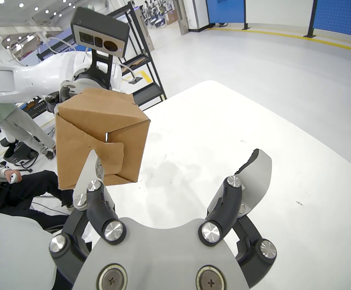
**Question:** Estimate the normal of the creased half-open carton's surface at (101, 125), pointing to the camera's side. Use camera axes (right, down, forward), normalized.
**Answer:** (0.41, 0.41, -0.82)

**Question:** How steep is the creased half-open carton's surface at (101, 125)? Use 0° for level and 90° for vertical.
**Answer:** 76°

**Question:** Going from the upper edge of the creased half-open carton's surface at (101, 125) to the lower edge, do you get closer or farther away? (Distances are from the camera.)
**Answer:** farther away

